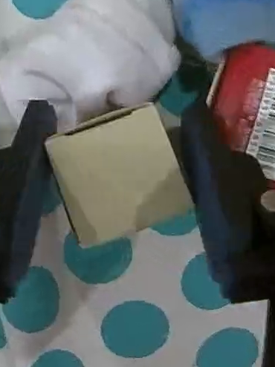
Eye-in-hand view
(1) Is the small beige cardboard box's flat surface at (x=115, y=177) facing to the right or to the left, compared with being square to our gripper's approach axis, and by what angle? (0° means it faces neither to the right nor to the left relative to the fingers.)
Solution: To the right by 2°.
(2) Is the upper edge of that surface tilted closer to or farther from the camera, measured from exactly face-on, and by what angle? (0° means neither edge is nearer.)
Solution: Closer to the camera by 5°.
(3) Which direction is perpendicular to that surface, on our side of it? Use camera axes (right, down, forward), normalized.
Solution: (0.08, 0.11, -0.99)
